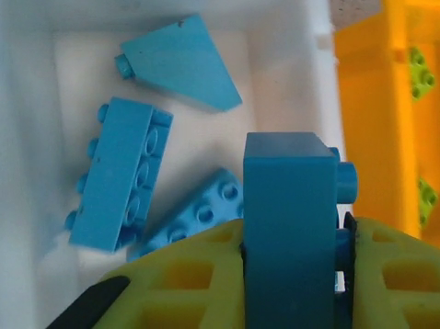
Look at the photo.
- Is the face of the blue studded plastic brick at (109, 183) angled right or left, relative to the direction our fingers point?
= Right.
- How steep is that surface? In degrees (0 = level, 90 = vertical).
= 14 degrees.
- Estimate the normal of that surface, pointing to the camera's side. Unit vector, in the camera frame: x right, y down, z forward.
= x=-0.01, y=0.06, z=-1.00
